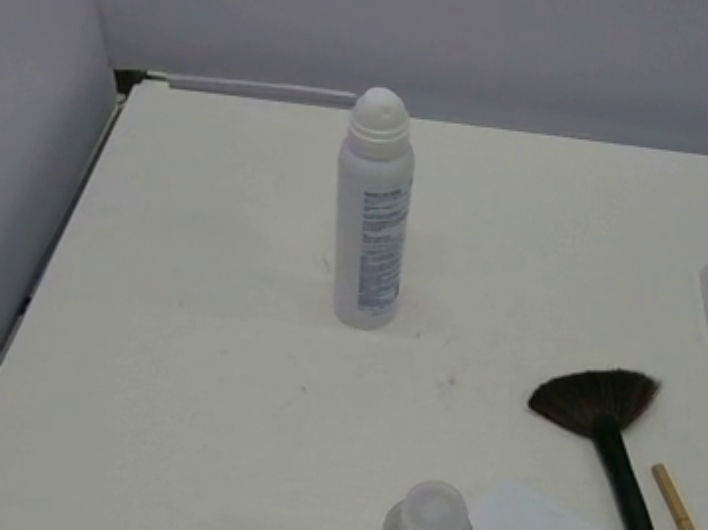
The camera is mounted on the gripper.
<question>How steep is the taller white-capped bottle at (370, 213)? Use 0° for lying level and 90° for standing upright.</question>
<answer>87 degrees.</answer>
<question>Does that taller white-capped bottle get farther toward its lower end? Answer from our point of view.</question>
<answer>Yes.</answer>
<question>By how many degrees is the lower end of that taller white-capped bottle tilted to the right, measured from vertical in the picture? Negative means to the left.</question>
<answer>-5</answer>
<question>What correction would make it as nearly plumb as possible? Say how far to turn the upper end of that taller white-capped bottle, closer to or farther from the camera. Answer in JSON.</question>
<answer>{"turn": "closer", "degrees": 3}</answer>
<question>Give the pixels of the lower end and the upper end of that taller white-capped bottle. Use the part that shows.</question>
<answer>(360, 328) and (381, 88)</answer>
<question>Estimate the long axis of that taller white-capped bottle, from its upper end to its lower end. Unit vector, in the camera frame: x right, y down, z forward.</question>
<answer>(-0.06, 0.77, 0.63)</answer>
